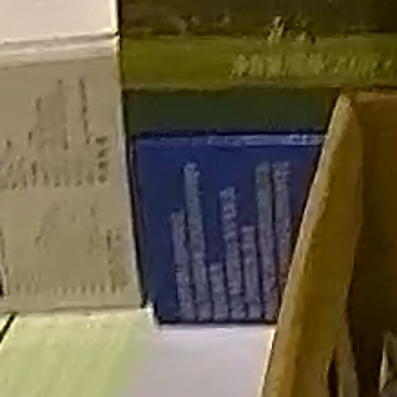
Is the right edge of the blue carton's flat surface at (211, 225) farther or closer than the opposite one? closer
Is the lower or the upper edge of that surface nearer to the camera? upper
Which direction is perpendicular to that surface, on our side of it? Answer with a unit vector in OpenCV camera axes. (-0.22, 0.45, -0.87)
